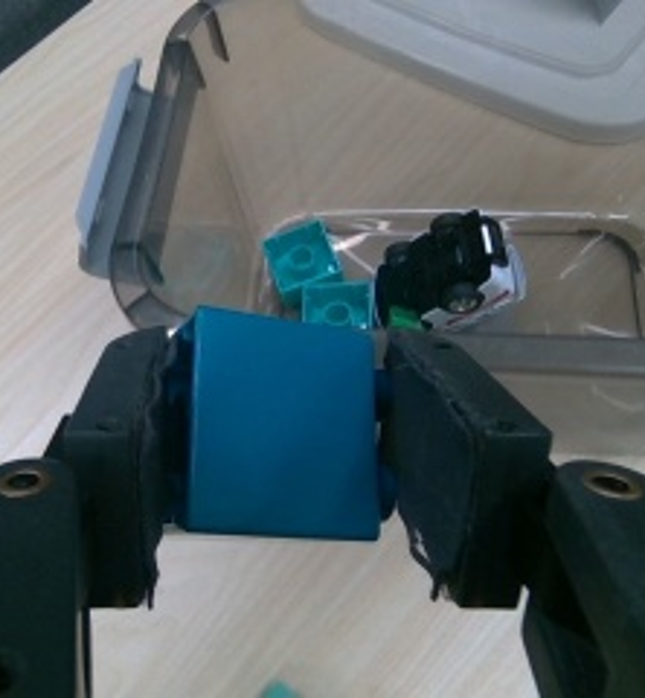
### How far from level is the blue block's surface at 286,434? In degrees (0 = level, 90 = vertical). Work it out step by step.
Normal (right, down, forward): x=0.29, y=-0.26, z=-0.92
Up: x=-0.06, y=-0.43, z=-0.90
Result: 22°

